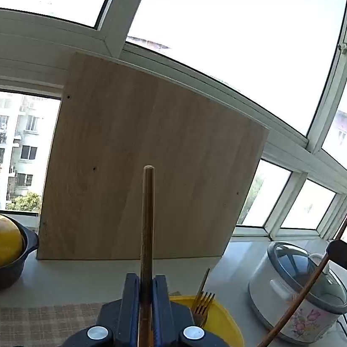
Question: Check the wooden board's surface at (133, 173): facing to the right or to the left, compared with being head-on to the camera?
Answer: To the right

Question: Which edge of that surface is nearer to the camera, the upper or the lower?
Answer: The upper edge

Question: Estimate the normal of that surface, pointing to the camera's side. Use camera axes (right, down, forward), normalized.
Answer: x=0.53, y=0.29, z=-0.80

